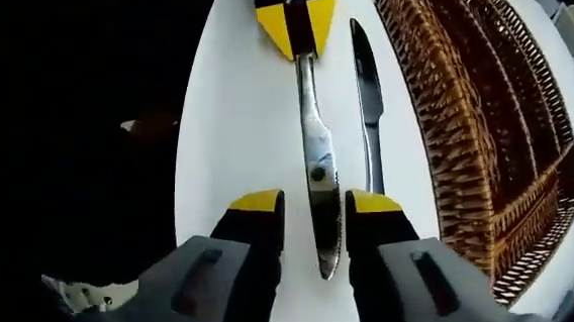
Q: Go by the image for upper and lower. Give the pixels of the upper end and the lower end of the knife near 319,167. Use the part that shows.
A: 302,54 and 336,278
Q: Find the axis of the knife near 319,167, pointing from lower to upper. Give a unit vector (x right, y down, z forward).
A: (-0.10, -0.98, 0.19)
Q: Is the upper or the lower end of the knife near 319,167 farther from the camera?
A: The upper end.
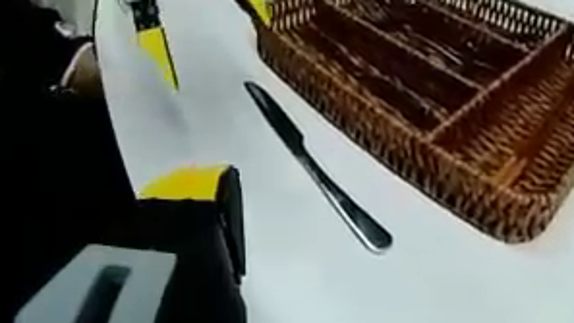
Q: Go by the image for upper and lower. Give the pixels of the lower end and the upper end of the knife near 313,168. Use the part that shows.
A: 385,250 and 250,79
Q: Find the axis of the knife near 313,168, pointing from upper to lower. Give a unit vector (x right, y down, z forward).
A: (0.43, 0.63, -0.64)
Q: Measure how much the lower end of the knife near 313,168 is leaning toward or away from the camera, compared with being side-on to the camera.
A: 40 degrees toward the camera.
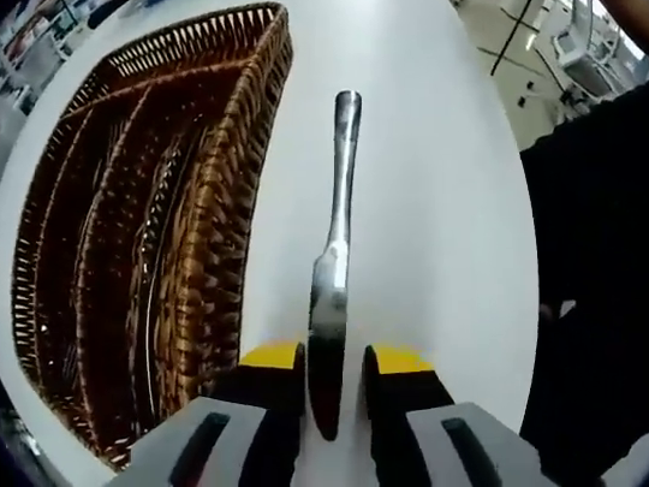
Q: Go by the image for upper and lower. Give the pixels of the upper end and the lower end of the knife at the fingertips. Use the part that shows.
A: 351,90 and 318,439
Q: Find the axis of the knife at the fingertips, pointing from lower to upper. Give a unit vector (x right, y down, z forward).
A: (0.11, -0.94, 0.31)
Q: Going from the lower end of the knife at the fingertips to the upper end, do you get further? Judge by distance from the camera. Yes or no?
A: Yes.
